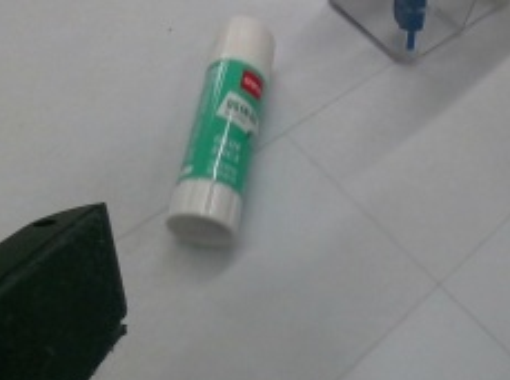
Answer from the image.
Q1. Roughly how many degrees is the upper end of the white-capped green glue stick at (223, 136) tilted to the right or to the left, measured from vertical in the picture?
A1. 13 degrees right

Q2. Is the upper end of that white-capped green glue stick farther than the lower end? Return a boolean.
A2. true

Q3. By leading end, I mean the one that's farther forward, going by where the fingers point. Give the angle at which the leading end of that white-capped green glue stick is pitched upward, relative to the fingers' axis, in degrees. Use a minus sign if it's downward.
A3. 50

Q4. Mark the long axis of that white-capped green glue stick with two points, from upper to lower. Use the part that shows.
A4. (249, 18) and (199, 244)

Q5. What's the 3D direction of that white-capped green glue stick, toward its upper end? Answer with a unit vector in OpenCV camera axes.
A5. x=0.16, y=-0.85, z=0.50

